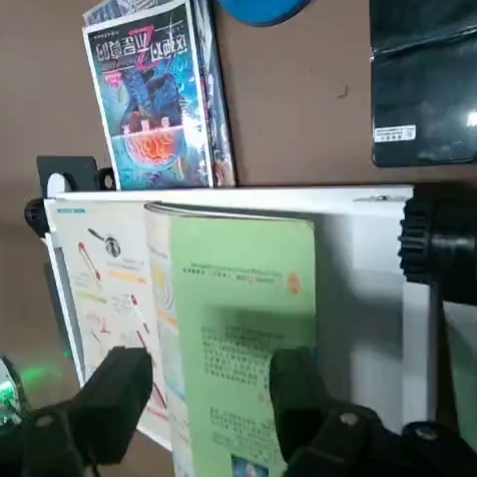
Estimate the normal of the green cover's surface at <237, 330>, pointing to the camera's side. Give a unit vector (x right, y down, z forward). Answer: [-0.51, 0.22, -0.83]
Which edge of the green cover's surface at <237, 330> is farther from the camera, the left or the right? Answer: Left.
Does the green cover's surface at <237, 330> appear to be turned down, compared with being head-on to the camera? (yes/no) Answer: Yes.
